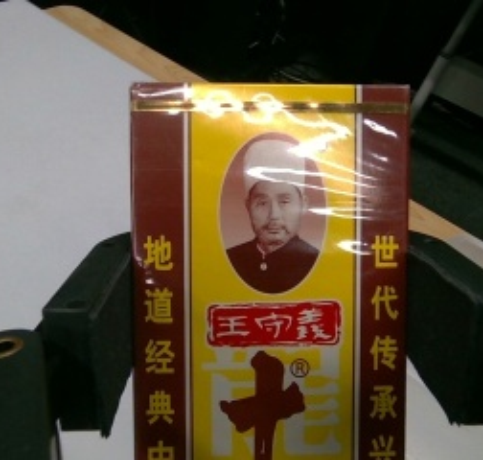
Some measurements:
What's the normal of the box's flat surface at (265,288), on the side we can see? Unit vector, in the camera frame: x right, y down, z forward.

(0.04, 0.03, -1.00)

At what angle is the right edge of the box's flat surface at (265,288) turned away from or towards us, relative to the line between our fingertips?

1° away

